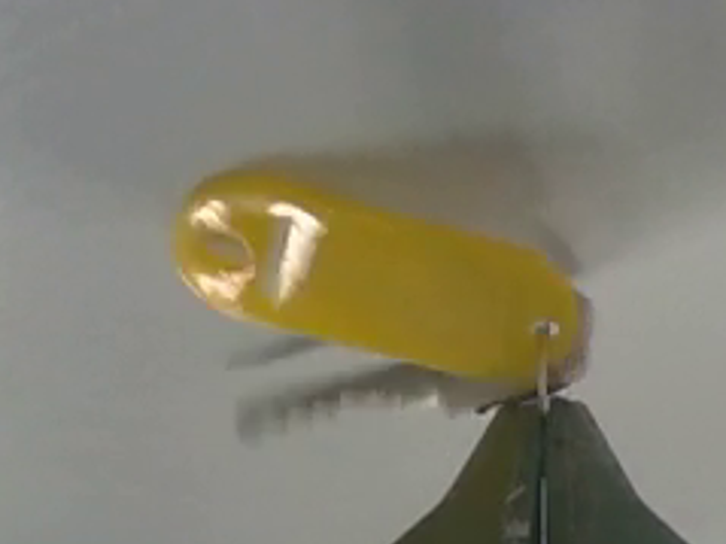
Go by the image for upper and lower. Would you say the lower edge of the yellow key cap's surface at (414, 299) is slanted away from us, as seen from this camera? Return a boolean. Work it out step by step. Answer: Normal (right, down, forward): (0.17, 0.64, -0.75)
Result: True
